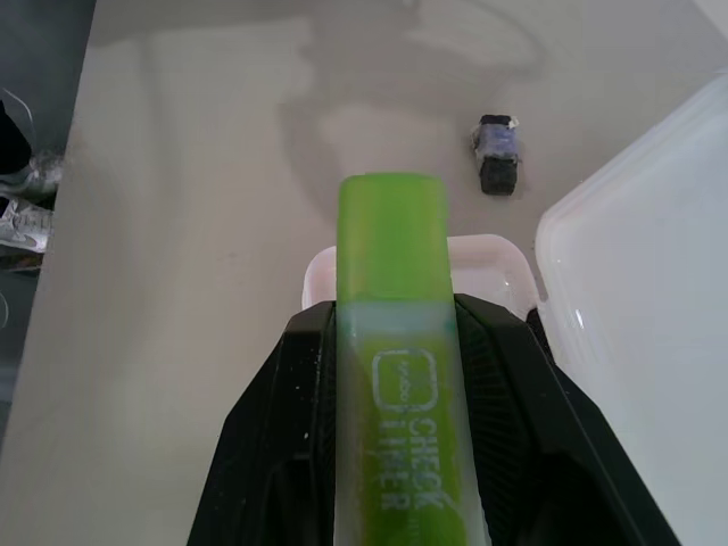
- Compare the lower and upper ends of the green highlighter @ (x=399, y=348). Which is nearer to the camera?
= the lower end
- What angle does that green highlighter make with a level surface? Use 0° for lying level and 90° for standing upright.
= 5 degrees
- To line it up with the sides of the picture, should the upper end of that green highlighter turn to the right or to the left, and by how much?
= turn it 2 degrees to the right
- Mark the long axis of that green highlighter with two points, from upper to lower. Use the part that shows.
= (x=393, y=173) and (x=406, y=545)
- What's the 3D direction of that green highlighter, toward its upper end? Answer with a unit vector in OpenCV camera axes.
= (0.01, -0.86, 0.51)
